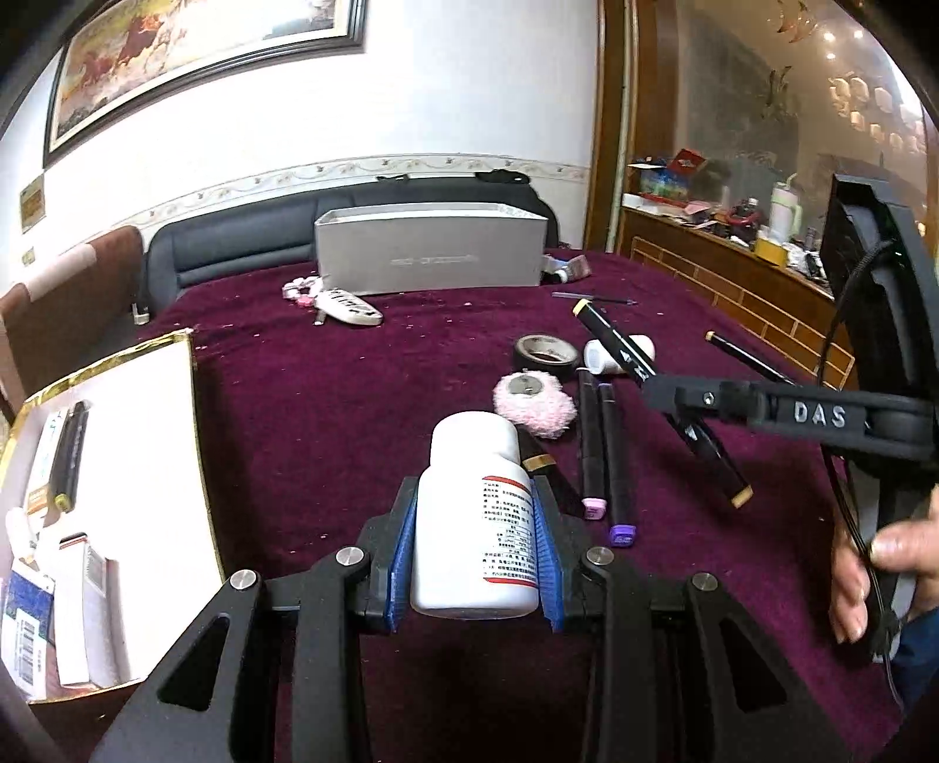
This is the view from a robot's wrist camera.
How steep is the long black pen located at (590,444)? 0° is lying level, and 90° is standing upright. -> 1°
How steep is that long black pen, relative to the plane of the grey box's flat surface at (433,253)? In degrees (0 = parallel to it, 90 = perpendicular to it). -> 64°
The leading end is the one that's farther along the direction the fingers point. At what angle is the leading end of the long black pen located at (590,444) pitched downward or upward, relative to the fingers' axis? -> upward by 23°
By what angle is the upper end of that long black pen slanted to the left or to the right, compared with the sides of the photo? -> to the left by 3°
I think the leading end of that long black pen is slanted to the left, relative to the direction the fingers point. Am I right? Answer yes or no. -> no
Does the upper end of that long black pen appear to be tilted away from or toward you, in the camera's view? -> away from me
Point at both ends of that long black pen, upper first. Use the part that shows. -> (584,367) and (593,520)
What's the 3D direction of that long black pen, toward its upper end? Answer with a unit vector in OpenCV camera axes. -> x=0.21, y=-0.57, z=0.80
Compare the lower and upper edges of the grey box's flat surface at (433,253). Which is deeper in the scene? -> the lower edge
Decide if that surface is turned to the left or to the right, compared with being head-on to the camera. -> to the right
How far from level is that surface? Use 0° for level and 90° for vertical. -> 89°
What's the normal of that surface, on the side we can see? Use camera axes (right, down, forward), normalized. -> x=0.25, y=0.57, z=-0.78
